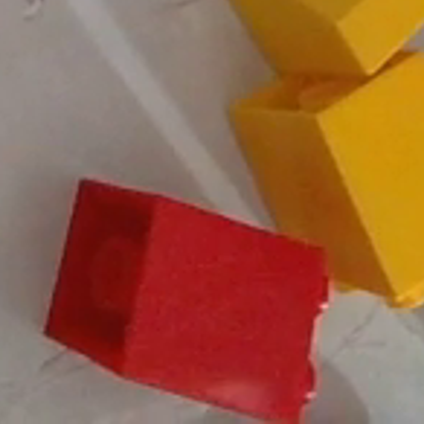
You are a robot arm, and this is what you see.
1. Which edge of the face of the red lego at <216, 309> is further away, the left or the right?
Right.
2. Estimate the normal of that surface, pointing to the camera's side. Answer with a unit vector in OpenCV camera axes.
(0.53, 0.12, -0.84)
